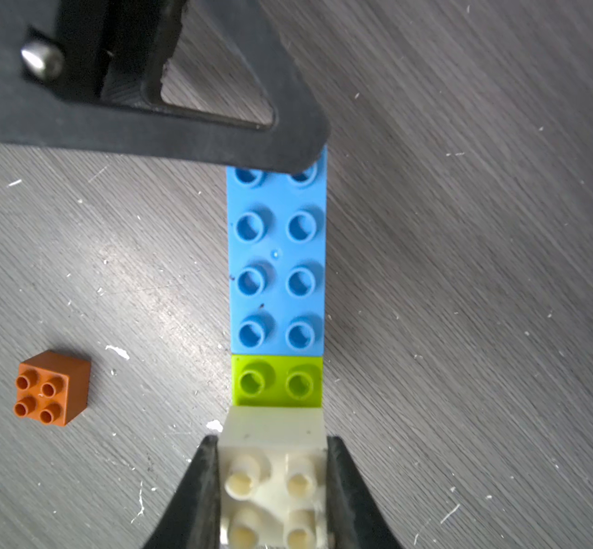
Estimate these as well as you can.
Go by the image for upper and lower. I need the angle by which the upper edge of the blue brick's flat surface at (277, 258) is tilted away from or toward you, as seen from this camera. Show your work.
Normal (right, down, forward): x=-0.02, y=0.11, z=-0.99
Result: 3° toward
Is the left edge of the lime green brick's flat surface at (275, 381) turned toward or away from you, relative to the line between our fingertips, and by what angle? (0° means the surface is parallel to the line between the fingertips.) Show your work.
Normal (right, down, forward): x=0.00, y=0.01, z=-1.00
Line between the fingertips: x=1.00, y=0.01, z=0.02
Result: 1° away
